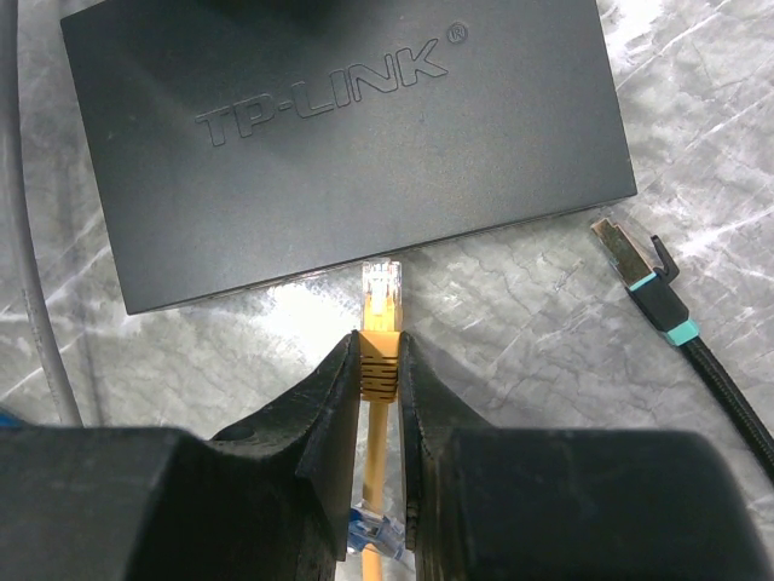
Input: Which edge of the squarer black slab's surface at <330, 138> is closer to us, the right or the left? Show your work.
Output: Normal (right, down, forward): (-0.22, 0.08, -0.97)
Result: right
